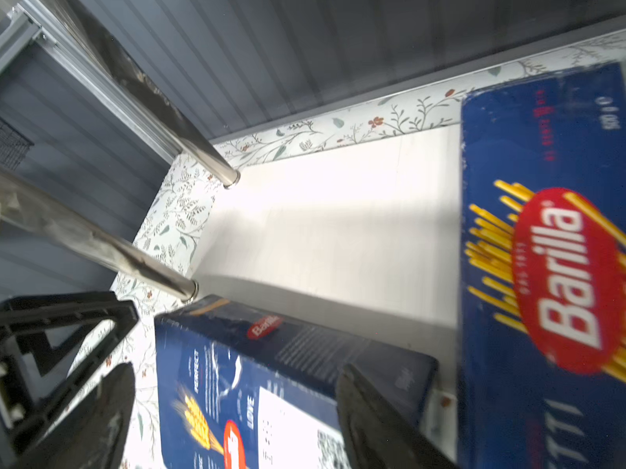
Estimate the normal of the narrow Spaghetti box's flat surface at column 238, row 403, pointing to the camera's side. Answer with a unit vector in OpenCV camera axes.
(-0.47, 0.00, -0.88)

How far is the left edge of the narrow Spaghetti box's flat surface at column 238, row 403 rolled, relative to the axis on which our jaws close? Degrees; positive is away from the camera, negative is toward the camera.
45

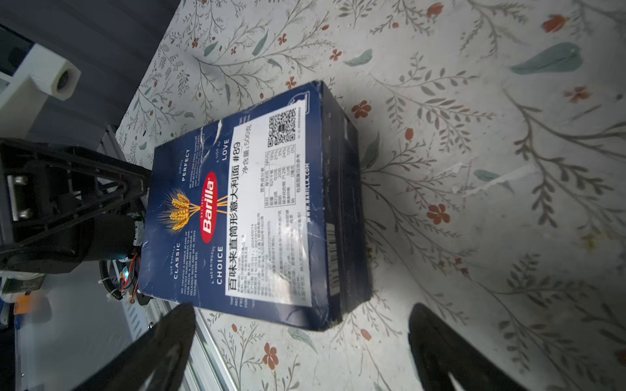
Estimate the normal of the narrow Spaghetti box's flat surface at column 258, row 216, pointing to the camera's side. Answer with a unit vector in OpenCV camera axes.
(-0.48, -0.14, -0.87)

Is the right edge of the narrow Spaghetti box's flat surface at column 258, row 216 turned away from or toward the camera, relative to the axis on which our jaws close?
toward the camera

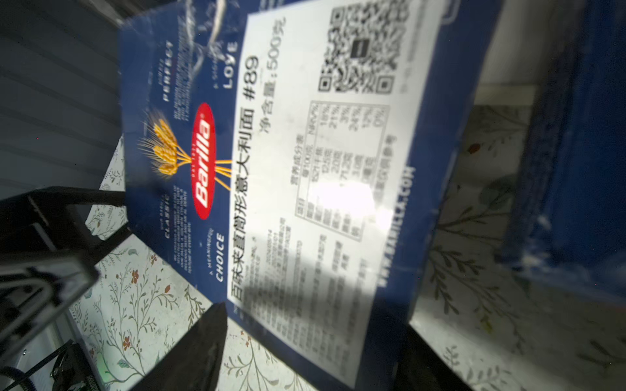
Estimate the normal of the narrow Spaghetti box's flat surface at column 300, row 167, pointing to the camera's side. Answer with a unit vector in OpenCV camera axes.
(-0.51, 0.13, -0.85)

